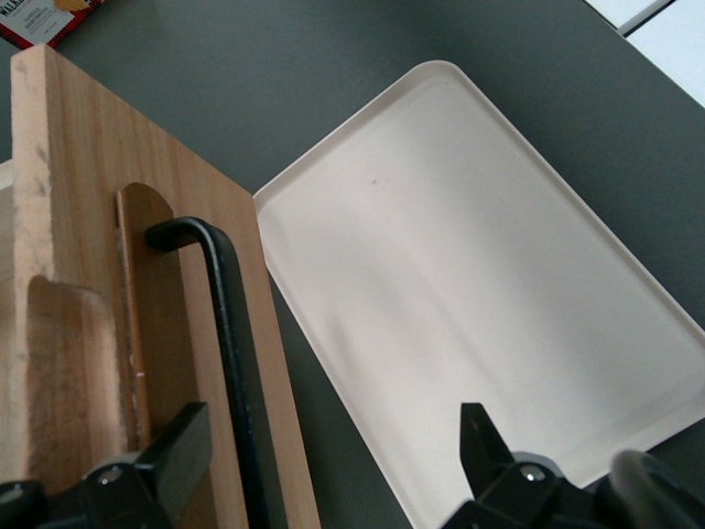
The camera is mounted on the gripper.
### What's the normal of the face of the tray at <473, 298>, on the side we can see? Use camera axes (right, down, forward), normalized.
[-0.32, -0.20, -0.93]

